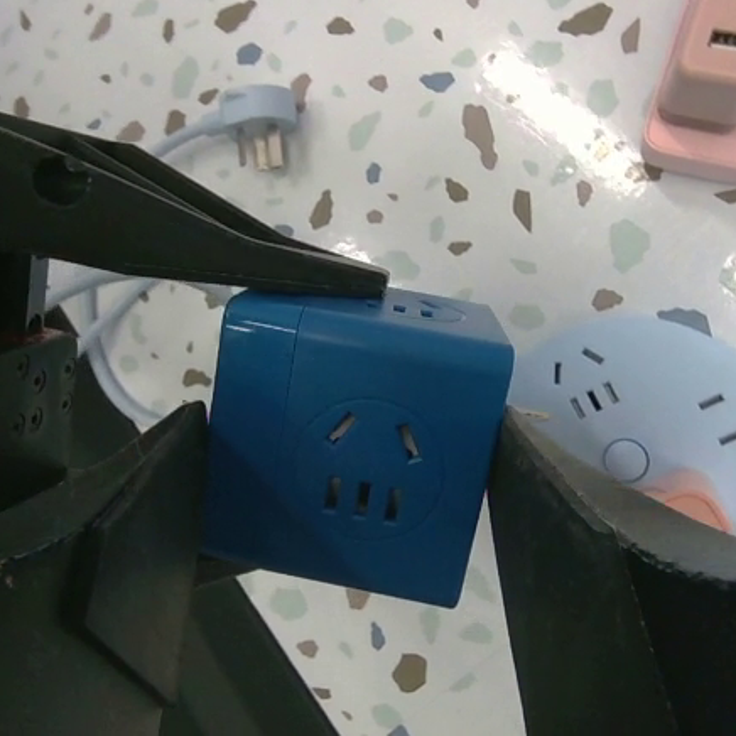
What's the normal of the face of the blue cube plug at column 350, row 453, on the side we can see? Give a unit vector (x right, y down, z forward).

x=-0.05, y=0.22, z=-0.97

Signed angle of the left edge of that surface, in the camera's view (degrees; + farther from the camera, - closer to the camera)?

5

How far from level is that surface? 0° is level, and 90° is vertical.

26°

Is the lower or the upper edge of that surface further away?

lower

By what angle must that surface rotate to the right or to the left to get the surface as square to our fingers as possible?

turn it right by 5°

